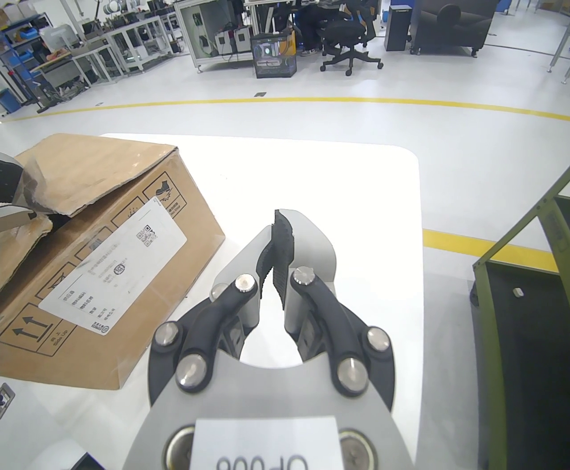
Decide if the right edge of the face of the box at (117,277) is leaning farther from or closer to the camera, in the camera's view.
Farther
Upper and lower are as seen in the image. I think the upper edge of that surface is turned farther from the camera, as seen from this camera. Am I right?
Nope
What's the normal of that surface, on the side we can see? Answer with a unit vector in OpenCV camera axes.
x=0.90, y=0.28, z=-0.33
